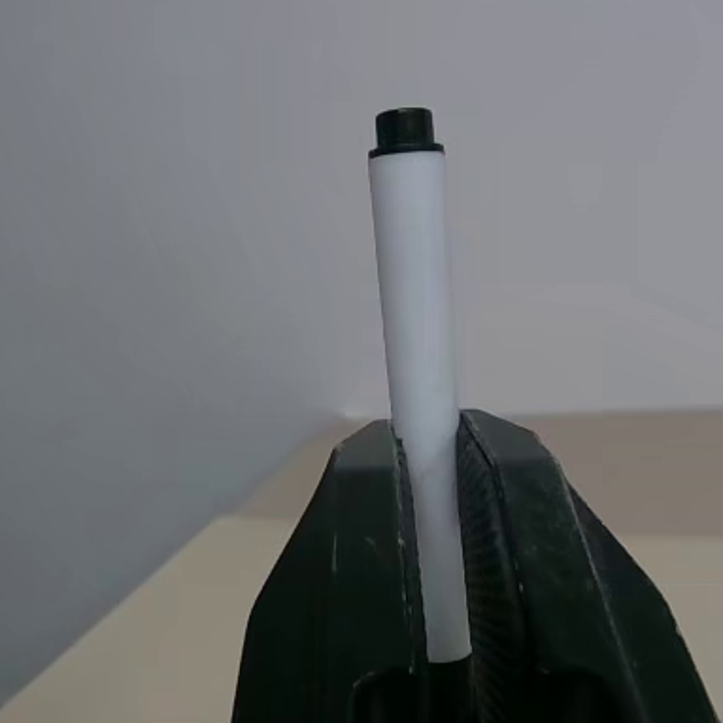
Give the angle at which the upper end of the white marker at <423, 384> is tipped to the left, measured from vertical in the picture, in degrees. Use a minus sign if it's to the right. 5
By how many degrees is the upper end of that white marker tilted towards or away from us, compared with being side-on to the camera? 5° towards
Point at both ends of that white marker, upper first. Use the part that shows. <397, 109> and <449, 661>
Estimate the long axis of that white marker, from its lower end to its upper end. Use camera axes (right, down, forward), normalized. x=-0.10, y=-0.99, z=-0.03
